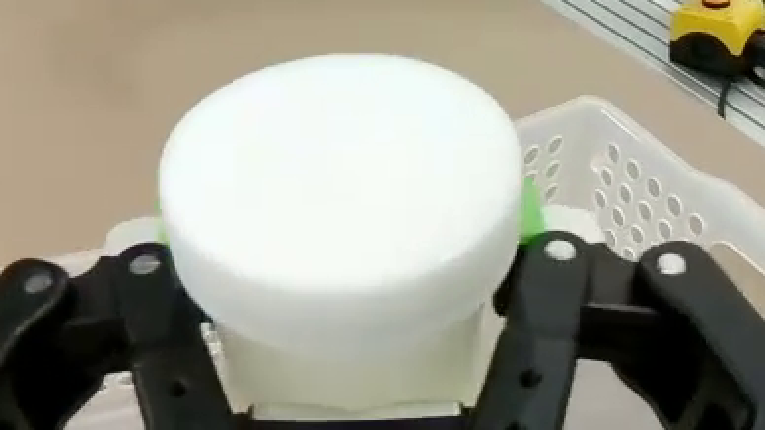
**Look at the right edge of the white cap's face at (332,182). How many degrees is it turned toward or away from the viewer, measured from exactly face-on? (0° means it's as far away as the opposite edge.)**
Toward by 5°

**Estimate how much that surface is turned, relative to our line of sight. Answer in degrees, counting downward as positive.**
-44

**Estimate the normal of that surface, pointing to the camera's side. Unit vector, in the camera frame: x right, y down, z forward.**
[-0.02, -0.67, -0.75]

